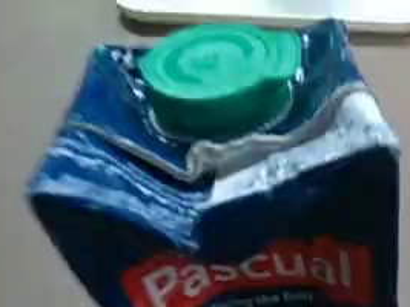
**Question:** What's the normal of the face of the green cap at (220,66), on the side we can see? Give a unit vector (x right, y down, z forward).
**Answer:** (-0.24, -0.79, -0.57)

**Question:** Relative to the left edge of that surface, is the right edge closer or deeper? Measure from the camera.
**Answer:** closer

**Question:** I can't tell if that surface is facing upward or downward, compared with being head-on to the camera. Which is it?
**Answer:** up

